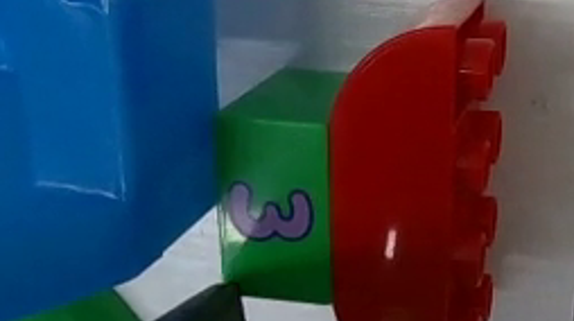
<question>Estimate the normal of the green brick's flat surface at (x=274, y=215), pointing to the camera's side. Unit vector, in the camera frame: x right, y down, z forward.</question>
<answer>[-0.38, 0.28, -0.88]</answer>
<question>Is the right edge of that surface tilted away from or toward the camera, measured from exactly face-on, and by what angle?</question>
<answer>25 degrees toward the camera</answer>
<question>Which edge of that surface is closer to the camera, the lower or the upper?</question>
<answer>The upper edge</answer>
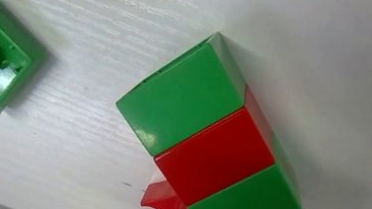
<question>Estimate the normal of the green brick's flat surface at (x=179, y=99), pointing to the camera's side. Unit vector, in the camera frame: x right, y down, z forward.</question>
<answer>[-0.14, 0.22, -0.96]</answer>
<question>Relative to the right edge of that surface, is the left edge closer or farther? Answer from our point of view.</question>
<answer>Farther</answer>
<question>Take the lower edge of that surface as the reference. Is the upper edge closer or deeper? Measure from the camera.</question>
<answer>Closer</answer>
